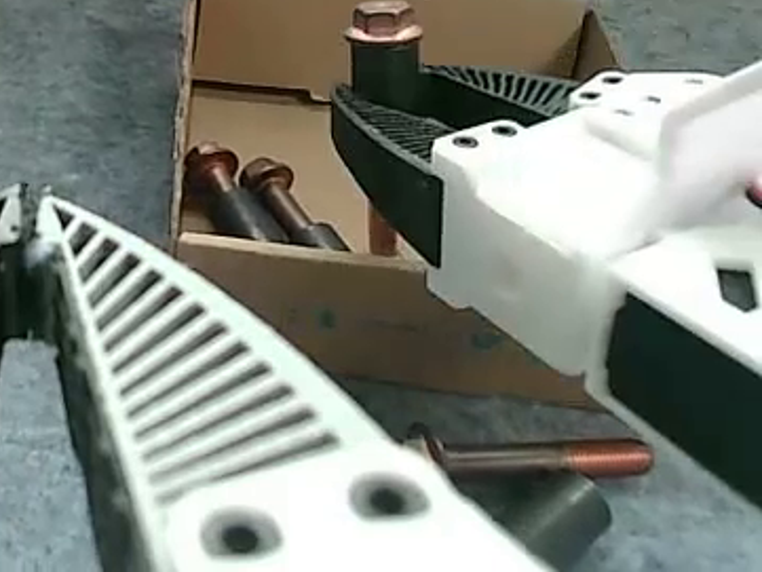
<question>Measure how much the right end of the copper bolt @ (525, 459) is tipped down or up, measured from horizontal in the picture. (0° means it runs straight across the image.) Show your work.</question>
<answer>Ends: right (652, 456); left (407, 460)
Result: up by 1 degree</answer>
